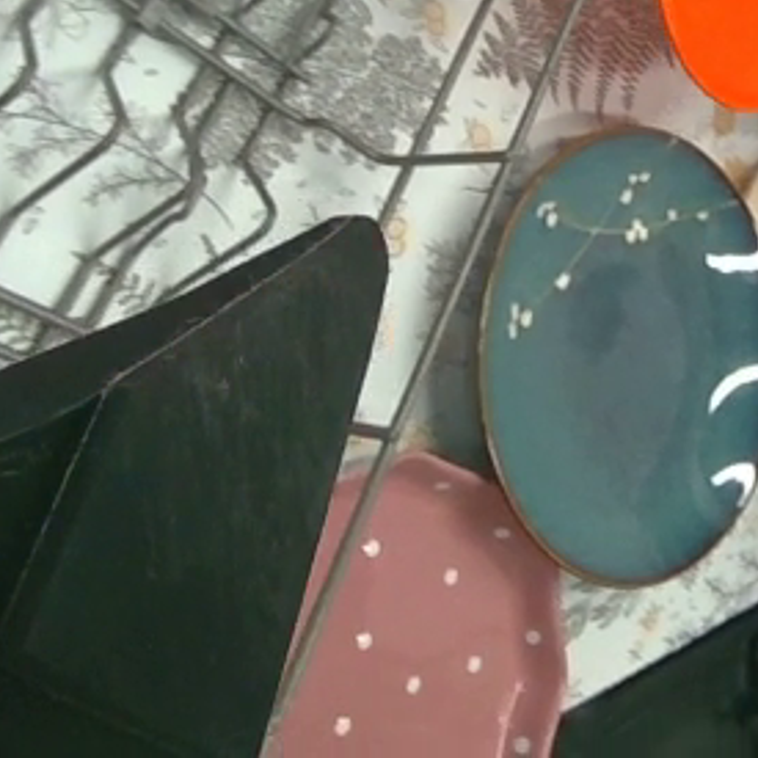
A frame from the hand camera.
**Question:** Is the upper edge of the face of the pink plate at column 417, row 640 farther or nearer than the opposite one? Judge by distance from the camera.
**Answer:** nearer

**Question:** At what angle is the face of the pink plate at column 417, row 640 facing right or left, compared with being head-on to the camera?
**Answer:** 40° right

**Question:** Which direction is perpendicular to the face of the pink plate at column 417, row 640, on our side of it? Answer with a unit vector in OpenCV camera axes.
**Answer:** x=0.59, y=0.08, z=-0.81

